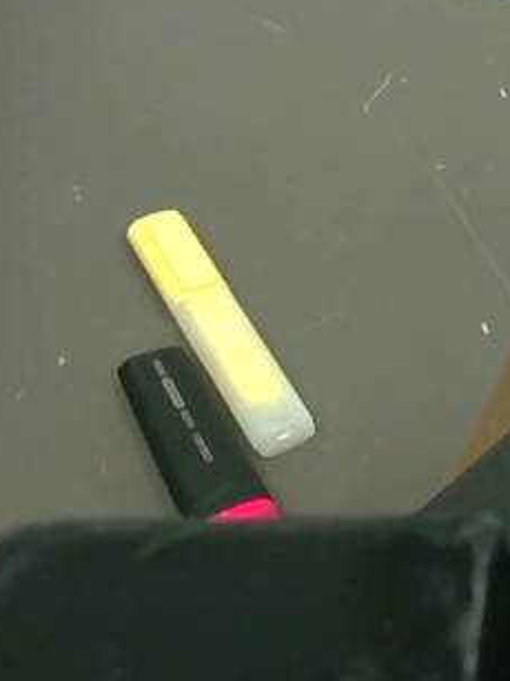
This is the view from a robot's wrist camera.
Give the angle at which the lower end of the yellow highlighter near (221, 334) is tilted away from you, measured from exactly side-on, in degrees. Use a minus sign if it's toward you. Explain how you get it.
Ends: lower (293, 449); upper (146, 215)
Axis, upper to lower (right, down, forward): x=0.47, y=0.76, z=-0.44
Result: -28
